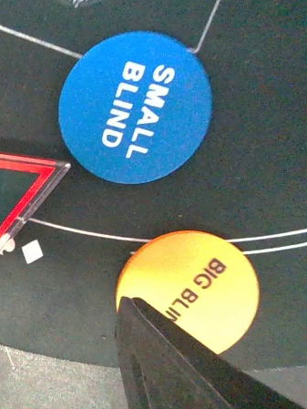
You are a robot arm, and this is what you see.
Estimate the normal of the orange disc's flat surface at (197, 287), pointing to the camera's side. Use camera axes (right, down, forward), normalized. [0.31, 0.14, -0.94]
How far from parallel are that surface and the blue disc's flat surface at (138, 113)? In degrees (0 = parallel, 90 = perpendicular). 3 degrees
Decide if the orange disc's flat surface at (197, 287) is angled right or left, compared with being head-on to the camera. Right
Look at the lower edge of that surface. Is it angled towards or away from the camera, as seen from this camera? Away
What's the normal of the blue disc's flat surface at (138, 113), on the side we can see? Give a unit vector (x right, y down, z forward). [0.30, 0.19, -0.94]
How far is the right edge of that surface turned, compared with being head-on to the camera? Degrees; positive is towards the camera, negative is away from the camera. -15
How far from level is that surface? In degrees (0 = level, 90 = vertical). 1 degree
